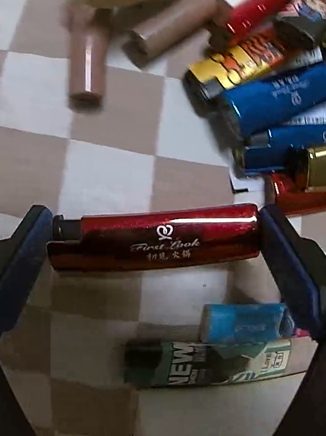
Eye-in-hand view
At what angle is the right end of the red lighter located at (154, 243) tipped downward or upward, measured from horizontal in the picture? Upward by 5°
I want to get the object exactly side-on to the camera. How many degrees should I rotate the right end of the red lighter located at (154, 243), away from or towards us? Turn it away from us by 2°
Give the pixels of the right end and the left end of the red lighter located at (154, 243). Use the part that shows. (260, 228) and (47, 248)
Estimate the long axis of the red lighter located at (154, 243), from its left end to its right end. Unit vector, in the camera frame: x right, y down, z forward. [1.00, -0.10, 0.00]
